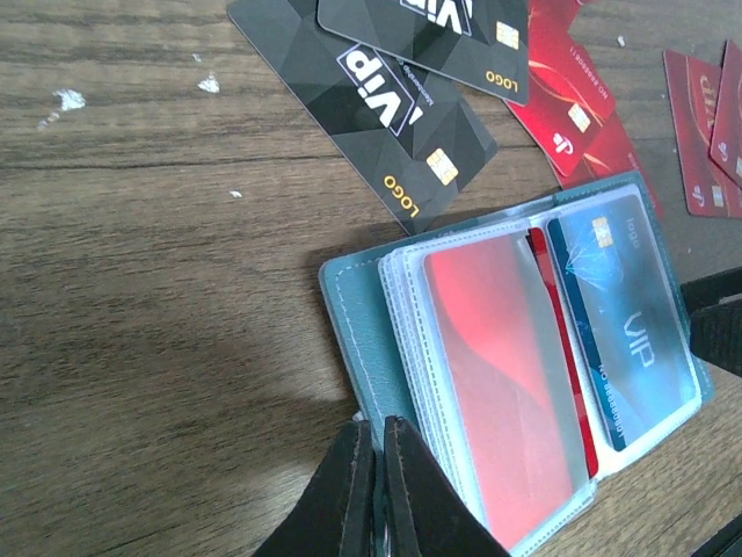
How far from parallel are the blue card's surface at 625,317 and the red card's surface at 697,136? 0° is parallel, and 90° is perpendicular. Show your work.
Normal (right, down, forward): [0.44, -0.14, -0.89]
Other normal: [0.43, -0.13, -0.89]
Result: 0°
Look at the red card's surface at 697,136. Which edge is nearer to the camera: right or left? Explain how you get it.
Normal (right, down, forward): [0.43, -0.13, -0.89]
Result: The left edge
